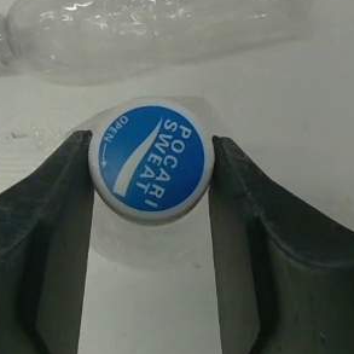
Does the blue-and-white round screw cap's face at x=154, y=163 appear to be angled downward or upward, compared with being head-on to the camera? up
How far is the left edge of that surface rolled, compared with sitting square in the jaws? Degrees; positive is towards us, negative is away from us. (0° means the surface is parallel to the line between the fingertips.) 1
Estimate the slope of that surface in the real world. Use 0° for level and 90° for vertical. 6°
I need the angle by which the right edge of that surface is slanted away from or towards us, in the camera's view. 0°
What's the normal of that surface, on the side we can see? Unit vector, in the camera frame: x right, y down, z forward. (0.05, -0.17, -0.98)
